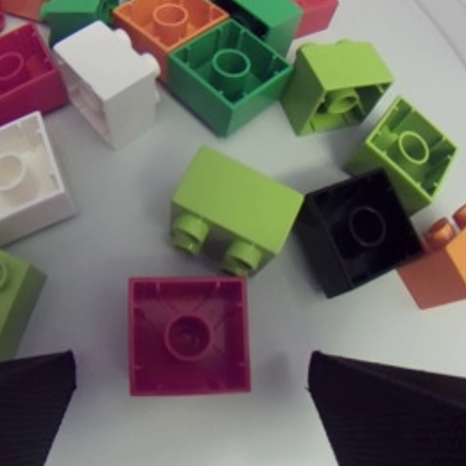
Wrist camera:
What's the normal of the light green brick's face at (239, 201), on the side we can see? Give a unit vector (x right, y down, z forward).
(0.16, -0.27, -0.95)

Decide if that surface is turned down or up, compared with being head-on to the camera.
Up

